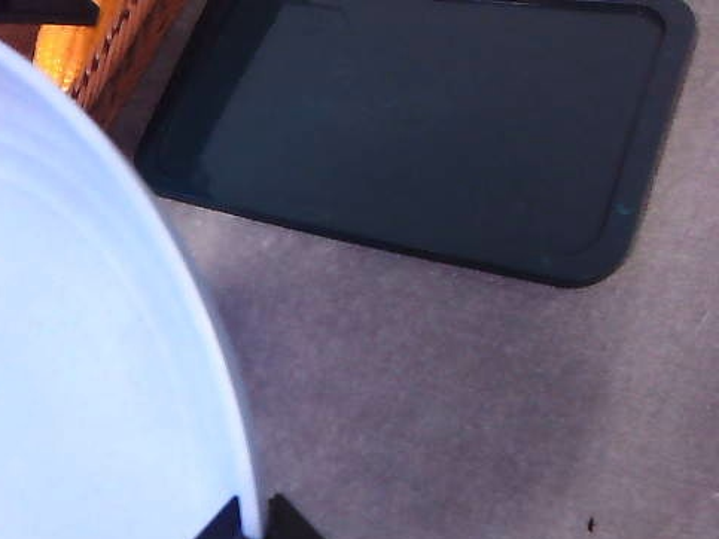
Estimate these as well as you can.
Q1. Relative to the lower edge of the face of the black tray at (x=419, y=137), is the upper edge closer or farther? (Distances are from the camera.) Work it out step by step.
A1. Normal (right, down, forward): (-0.15, -0.45, -0.88)
Result: Farther

